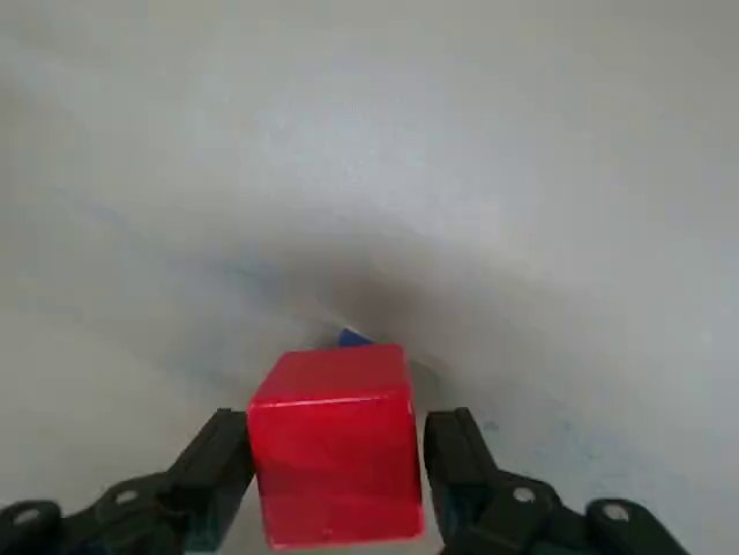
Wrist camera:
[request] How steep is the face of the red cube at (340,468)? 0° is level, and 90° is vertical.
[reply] 3 deg
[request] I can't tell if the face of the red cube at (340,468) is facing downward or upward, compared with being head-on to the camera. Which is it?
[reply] Down
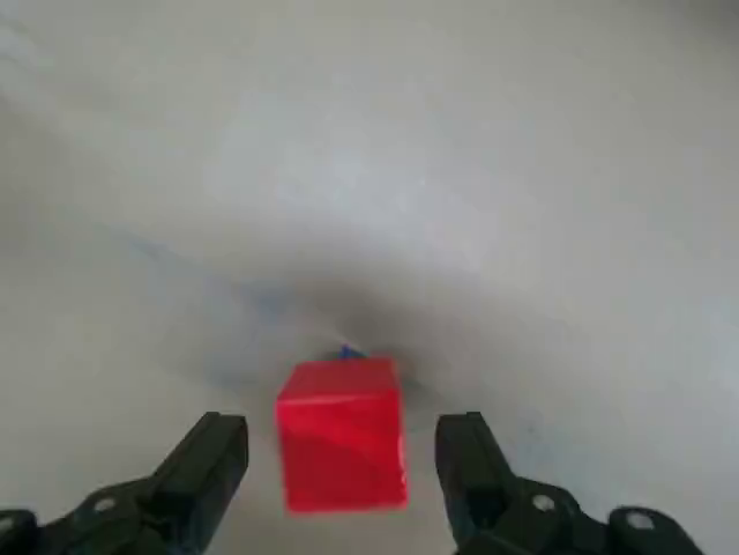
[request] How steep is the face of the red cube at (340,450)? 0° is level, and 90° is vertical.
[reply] 2 deg
